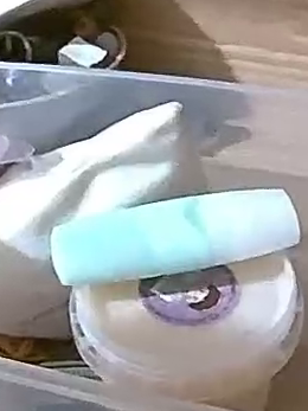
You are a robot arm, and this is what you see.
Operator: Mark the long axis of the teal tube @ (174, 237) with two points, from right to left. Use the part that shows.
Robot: (297, 213) and (52, 260)
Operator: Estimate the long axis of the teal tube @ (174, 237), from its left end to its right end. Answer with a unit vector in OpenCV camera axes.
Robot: [0.98, -0.18, 0.07]
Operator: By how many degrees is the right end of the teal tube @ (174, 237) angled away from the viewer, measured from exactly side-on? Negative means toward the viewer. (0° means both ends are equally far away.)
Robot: 5
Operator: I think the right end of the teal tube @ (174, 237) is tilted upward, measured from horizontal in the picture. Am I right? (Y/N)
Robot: Y
